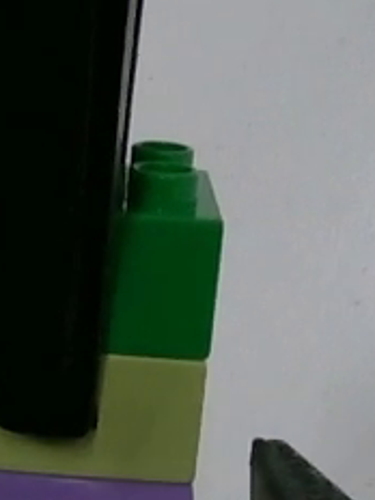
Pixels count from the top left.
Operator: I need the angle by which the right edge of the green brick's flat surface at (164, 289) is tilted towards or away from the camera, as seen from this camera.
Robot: 7 degrees away from the camera
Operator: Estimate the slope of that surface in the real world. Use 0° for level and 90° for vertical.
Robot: 51 degrees
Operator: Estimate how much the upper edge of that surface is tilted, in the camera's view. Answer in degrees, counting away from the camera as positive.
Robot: -15
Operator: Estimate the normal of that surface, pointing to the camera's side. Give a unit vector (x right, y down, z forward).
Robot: [0.15, 0.21, -0.97]
